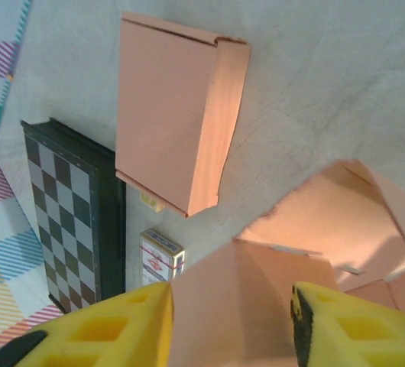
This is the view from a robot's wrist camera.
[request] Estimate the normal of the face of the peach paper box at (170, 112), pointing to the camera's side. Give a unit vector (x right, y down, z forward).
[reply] (-0.62, 0.30, -0.72)
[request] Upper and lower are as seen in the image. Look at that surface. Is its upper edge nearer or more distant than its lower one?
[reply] Nearer.
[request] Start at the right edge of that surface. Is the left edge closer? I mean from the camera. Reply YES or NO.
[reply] NO
